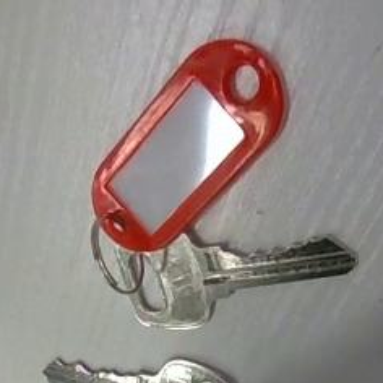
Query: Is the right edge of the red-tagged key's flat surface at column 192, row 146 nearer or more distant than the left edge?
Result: Nearer.
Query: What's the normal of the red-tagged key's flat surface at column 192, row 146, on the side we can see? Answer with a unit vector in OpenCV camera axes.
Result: x=-0.38, y=0.16, z=-0.91
